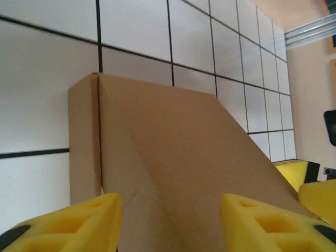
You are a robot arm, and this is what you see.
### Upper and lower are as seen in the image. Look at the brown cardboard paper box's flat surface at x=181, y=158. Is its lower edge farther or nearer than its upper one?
nearer

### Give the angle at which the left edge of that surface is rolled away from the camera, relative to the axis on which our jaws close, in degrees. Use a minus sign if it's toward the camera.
-30

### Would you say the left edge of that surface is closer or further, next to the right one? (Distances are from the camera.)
closer

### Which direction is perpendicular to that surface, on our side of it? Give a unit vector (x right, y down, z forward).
(0.50, -0.67, -0.56)

